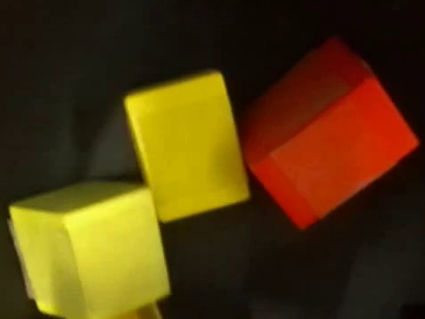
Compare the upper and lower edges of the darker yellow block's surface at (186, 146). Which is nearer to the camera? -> The upper edge.
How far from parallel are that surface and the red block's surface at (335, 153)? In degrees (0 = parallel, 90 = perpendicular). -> 7 degrees.
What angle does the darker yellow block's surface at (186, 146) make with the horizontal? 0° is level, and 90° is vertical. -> 3 degrees.
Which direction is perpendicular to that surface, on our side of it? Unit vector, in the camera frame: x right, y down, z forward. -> [0.16, 0.20, -0.97]
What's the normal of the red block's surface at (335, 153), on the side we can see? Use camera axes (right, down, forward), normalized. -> [0.11, 0.30, -0.95]
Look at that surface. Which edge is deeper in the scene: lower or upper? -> The lower edge.
